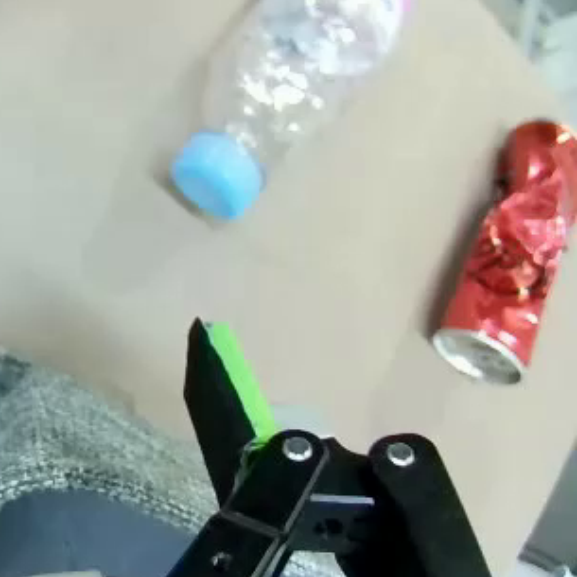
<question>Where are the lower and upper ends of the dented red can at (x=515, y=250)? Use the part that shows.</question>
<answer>(x=466, y=374) and (x=552, y=121)</answer>
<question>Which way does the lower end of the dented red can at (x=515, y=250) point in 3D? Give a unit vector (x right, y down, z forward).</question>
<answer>x=-0.46, y=0.84, z=-0.27</answer>
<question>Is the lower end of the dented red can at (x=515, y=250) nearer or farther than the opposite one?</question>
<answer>Nearer</answer>
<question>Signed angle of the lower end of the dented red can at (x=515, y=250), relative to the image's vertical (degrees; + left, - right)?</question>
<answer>19</answer>
